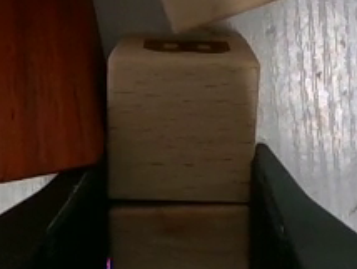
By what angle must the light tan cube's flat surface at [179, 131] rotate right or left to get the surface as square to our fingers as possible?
turn it 6° left

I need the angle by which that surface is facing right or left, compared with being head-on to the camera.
2° right

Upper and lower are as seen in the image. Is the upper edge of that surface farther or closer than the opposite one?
closer

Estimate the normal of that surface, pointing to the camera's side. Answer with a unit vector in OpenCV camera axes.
[0.02, 0.24, -0.97]

